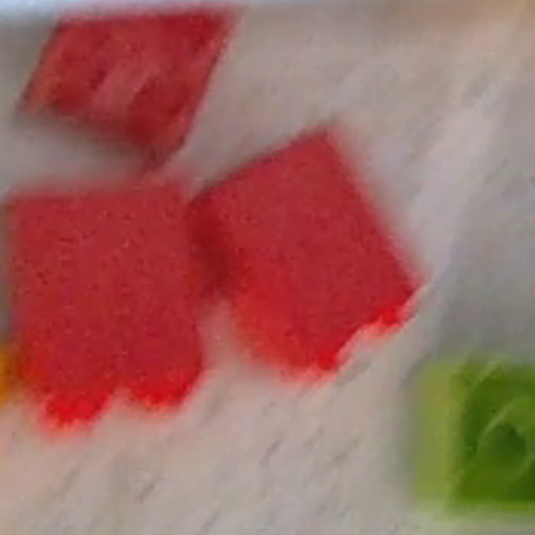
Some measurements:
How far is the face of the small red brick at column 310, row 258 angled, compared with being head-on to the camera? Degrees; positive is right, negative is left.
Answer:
20
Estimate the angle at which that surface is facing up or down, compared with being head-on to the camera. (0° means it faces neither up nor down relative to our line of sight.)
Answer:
5 degrees up
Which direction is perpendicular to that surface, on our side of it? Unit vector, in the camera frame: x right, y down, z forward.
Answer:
(0.30, -0.08, -0.95)
